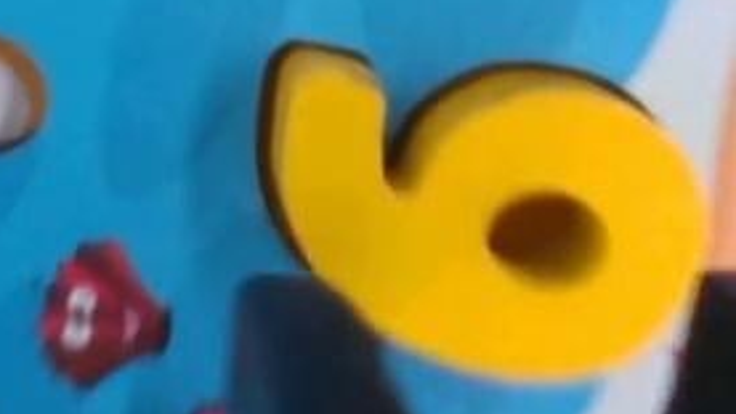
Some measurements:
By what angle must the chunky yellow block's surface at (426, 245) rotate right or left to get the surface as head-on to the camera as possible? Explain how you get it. Normal (right, down, forward): x=0.10, y=0.27, z=-0.96
Result: Turn it left by 8 degrees.
